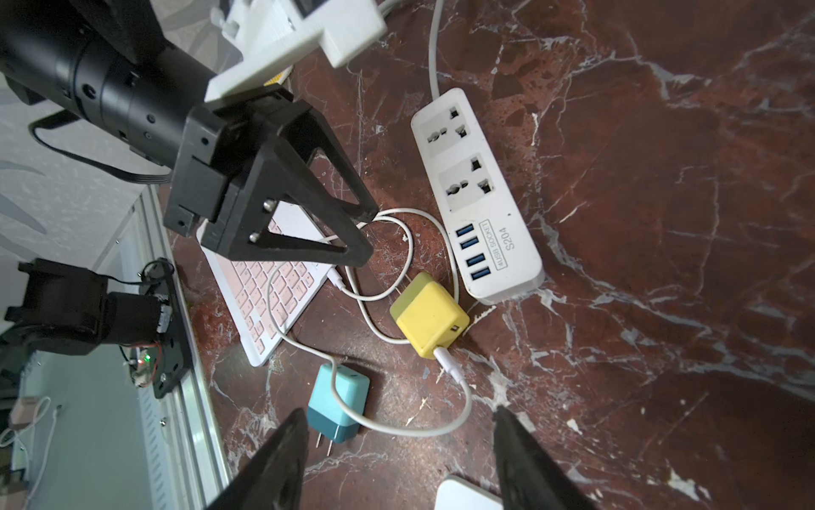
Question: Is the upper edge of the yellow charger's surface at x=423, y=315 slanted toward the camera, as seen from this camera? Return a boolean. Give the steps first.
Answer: Normal (right, down, forward): (-0.49, -0.30, -0.82)
Result: false

